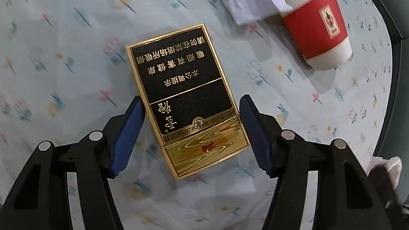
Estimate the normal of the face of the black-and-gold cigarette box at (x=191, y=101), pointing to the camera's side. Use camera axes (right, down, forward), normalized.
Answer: (0.20, 0.12, -0.97)
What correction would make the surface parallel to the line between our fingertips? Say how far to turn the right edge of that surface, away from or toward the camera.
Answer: Turn it 6 degrees toward the camera
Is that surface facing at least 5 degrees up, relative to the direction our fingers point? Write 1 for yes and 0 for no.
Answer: 1
